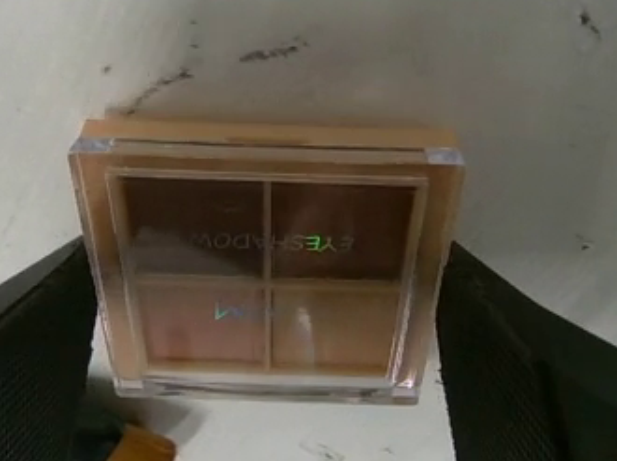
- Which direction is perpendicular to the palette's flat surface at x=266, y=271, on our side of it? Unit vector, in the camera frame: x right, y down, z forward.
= [-0.02, 0.60, -0.80]
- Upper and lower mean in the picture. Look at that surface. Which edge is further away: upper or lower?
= the lower edge
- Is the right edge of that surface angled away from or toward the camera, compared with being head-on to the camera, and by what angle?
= 5 deg toward the camera
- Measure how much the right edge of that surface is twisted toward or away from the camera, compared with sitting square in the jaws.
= 1 deg toward the camera
